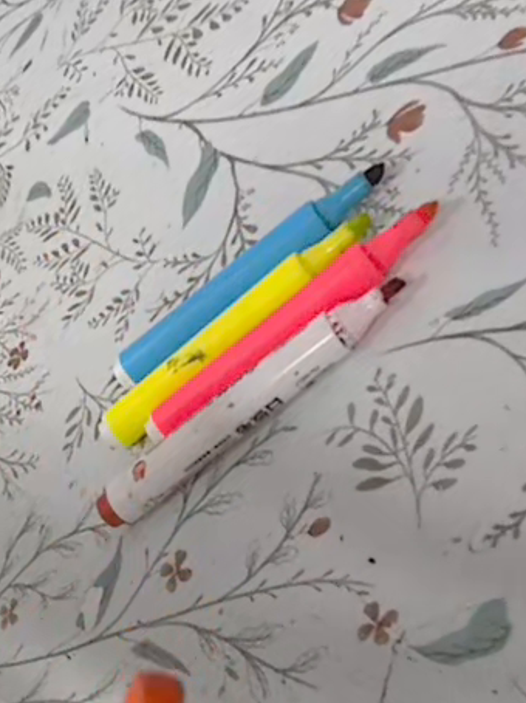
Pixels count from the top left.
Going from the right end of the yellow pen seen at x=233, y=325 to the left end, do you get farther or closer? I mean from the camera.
Farther.
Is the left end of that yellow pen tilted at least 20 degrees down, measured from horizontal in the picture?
Yep.
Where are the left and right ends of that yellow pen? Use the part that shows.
x=105, y=430 and x=368, y=214
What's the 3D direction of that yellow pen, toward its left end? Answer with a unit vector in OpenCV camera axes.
[-0.78, 0.58, 0.24]
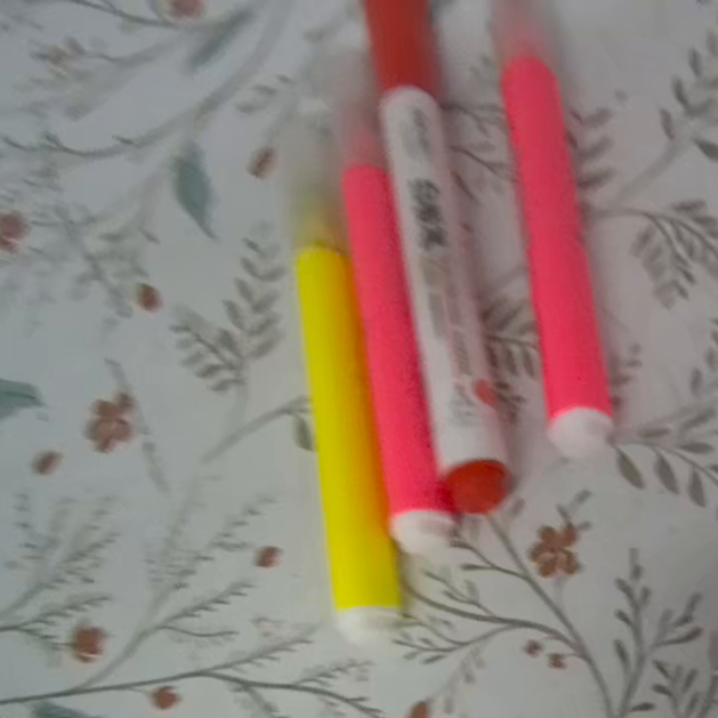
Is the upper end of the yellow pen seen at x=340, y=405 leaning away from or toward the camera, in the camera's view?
Away from the camera.
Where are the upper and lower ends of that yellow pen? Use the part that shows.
x=303, y=120 and x=371, y=641
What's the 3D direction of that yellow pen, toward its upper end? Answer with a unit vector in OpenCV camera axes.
[-0.07, -0.80, 0.59]
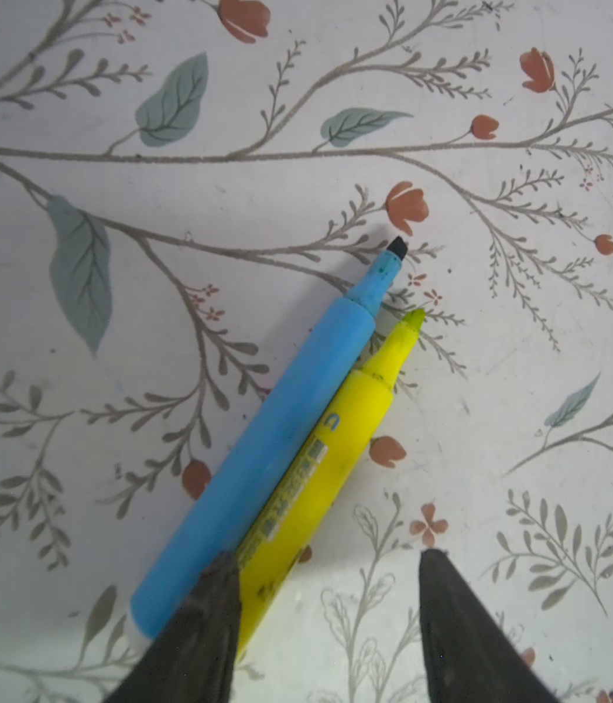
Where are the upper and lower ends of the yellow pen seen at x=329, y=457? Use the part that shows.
x=420, y=308 and x=218, y=637
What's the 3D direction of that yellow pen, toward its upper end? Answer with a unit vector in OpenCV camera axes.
[0.57, -0.80, 0.17]
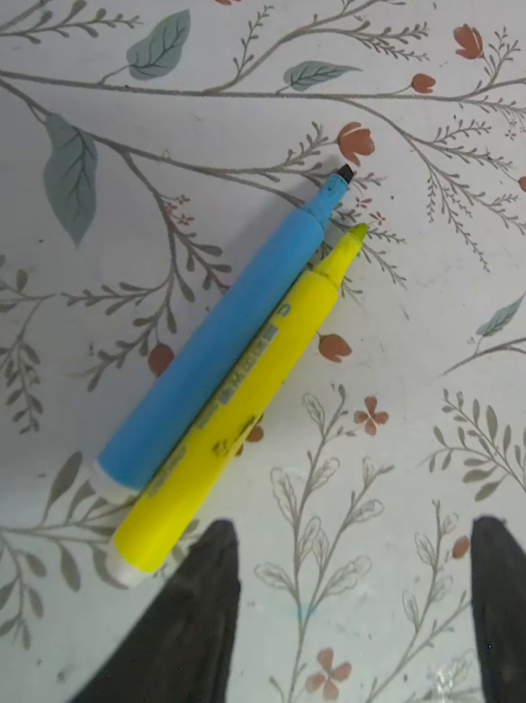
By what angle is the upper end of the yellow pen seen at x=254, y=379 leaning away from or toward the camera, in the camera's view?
Away from the camera by 4 degrees.
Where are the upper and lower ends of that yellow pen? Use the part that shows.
x=363, y=223 and x=116, y=577
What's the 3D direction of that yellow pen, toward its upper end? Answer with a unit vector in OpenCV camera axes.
[0.59, -0.80, 0.11]
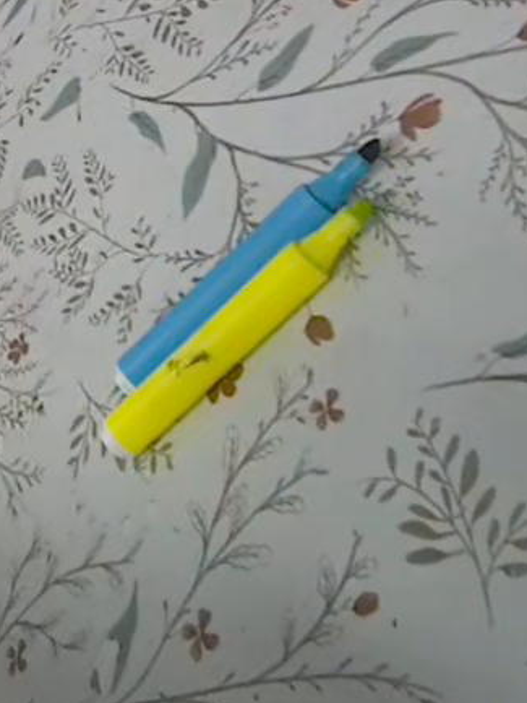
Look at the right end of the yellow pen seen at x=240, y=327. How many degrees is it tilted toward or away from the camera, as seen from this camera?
Toward the camera by 16 degrees.
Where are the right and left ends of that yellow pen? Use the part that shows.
x=371, y=204 and x=115, y=445
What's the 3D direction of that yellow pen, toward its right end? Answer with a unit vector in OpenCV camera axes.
[0.71, -0.65, -0.26]
